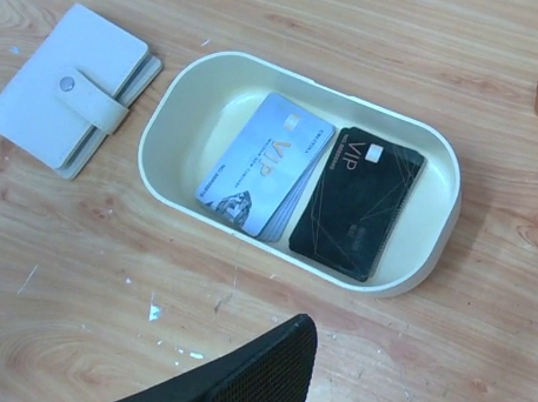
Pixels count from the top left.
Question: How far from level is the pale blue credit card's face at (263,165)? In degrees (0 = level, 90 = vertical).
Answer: 1°

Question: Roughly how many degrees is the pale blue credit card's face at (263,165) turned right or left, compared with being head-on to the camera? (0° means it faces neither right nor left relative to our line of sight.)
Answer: Left by 26°

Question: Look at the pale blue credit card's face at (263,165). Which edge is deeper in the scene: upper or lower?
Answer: The upper edge

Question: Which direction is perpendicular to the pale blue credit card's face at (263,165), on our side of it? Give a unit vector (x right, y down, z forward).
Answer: x=-0.41, y=-0.31, z=-0.86

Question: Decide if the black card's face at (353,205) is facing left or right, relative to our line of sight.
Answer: Left

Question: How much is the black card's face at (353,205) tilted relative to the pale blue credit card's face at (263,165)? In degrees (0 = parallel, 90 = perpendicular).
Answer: 1°

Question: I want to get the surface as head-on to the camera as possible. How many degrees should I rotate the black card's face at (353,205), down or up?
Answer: Turn it down by 18°

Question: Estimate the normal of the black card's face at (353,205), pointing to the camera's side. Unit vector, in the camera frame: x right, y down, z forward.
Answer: x=-0.39, y=-0.30, z=-0.87

